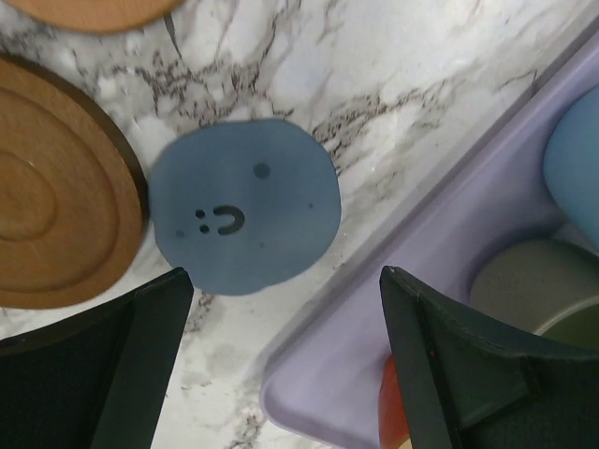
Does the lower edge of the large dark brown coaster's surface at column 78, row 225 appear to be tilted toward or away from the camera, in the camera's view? Away from the camera
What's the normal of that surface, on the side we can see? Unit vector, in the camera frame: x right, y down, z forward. (-0.01, 0.45, -0.89)
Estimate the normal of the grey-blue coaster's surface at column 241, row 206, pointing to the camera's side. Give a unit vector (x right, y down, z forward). (0.06, 0.47, -0.88)
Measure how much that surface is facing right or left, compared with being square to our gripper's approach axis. 4° right
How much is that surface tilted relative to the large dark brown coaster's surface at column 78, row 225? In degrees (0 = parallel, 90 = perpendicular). 4°
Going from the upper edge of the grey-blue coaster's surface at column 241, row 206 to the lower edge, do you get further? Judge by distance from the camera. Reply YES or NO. YES
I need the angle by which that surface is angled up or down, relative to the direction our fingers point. 22° up
